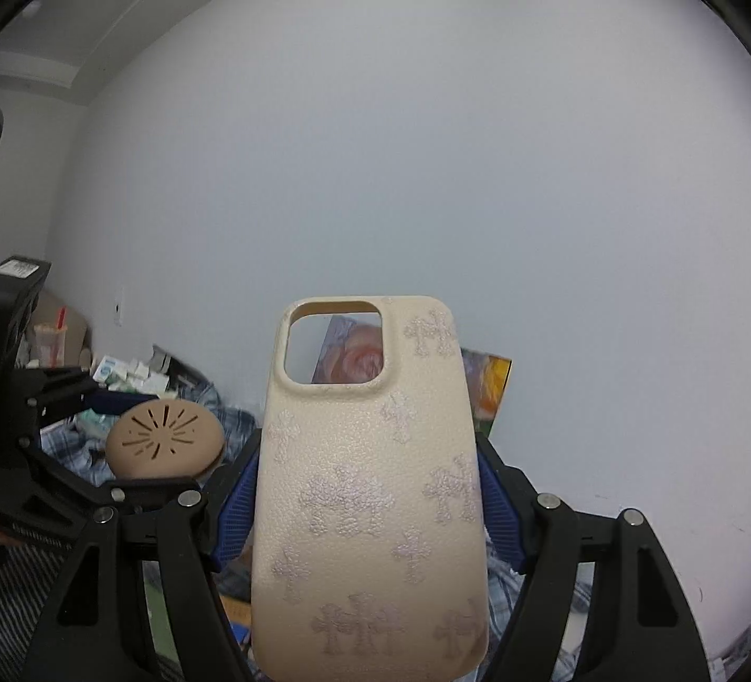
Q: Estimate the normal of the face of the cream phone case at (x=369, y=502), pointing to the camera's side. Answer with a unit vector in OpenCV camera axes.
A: [0.02, -0.61, -0.79]
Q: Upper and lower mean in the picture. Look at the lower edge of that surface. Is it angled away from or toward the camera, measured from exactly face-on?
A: Toward.
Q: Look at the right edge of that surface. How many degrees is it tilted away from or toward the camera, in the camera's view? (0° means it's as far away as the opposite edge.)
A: Away by 1 degree.
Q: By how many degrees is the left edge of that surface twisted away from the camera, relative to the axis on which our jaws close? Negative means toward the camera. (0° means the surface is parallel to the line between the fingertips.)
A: 0
